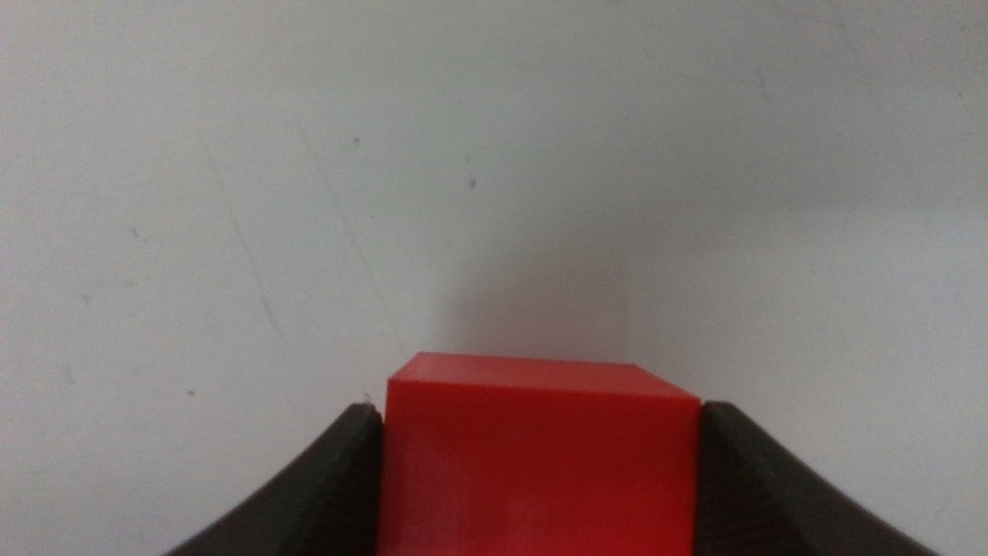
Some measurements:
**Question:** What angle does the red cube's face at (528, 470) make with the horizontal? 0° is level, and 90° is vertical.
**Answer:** 4 degrees

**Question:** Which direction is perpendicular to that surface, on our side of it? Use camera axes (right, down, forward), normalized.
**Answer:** (0.04, -0.12, -0.99)

